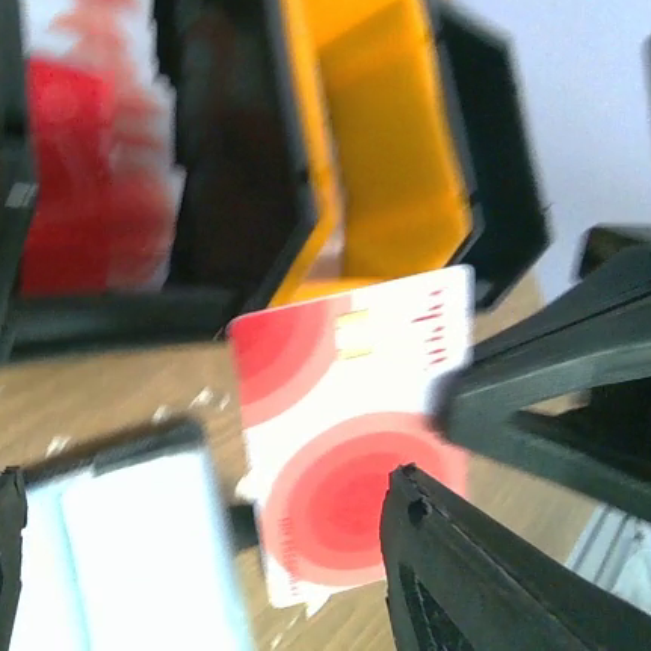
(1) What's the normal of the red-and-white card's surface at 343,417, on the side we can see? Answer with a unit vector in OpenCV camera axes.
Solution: (0.34, 0.34, -0.88)
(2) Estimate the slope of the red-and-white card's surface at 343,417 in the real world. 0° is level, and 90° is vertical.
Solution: 42°
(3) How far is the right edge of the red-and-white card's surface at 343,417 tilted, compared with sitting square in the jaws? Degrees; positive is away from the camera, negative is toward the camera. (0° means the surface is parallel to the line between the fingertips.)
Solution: 9
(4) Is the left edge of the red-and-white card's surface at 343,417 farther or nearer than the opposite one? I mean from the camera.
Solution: nearer
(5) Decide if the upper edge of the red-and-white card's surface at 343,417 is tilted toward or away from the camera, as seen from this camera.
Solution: toward the camera
